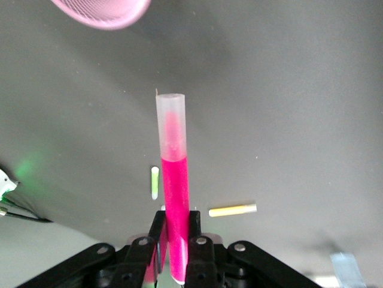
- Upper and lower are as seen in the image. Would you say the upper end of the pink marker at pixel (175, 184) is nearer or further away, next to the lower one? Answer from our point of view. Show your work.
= Ends: upper (170, 94); lower (181, 284)
Axis, lower to upper (right, down, forward): (-0.04, -0.97, -0.25)
Result: nearer
